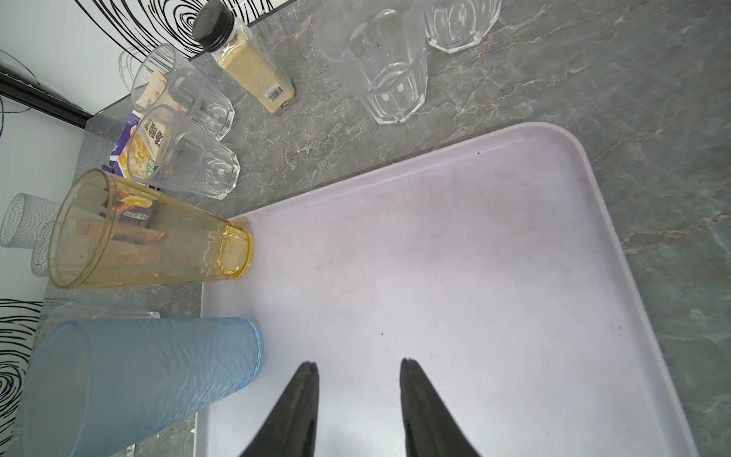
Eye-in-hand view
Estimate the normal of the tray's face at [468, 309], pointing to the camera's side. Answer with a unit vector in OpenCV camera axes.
(-0.38, -0.20, -0.90)
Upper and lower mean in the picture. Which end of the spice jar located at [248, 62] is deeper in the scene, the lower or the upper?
the lower end
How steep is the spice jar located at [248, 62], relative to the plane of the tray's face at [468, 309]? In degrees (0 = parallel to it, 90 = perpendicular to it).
87°
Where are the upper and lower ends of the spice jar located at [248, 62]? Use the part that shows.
[199, 10] and [287, 104]
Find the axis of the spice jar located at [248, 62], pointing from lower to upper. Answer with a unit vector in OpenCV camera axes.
(-0.39, -0.26, -0.89)
